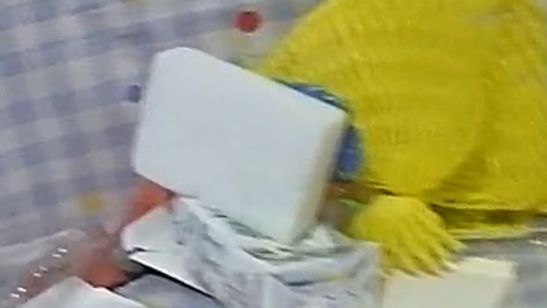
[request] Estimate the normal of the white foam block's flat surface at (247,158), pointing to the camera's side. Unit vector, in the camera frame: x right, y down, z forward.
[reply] [-0.40, 0.16, -0.90]
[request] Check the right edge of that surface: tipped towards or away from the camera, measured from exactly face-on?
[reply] Towards
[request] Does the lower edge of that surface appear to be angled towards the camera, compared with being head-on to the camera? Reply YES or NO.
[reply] NO
